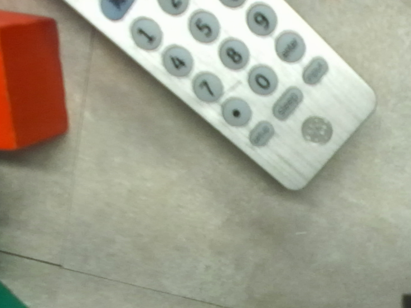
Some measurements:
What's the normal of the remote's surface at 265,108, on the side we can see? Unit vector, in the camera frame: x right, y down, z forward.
x=-0.20, y=0.11, z=-0.97
